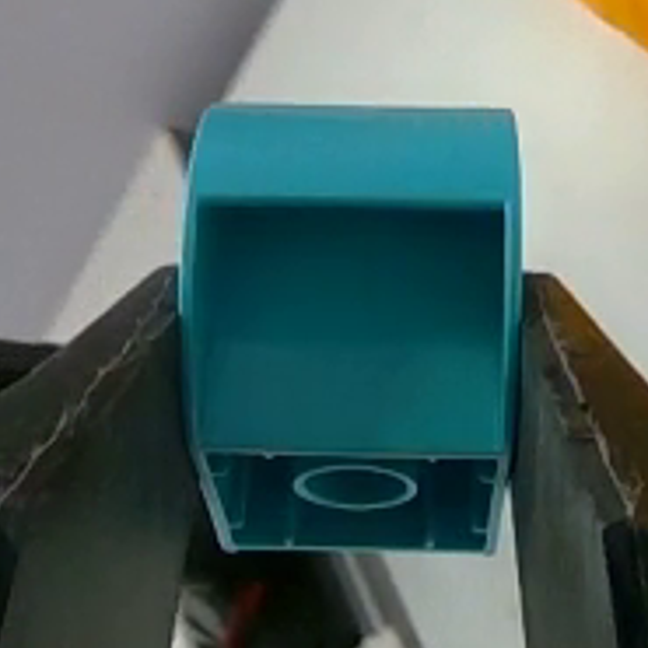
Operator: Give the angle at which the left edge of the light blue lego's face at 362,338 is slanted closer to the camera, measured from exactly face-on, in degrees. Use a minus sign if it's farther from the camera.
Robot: -2
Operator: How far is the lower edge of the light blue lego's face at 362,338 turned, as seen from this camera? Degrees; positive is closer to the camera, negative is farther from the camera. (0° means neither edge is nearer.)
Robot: 3
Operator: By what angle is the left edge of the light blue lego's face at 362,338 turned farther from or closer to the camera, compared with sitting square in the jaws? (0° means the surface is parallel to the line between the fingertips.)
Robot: 0 degrees
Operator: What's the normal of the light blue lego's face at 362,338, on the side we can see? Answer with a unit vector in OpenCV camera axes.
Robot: [-0.06, -0.07, -1.00]
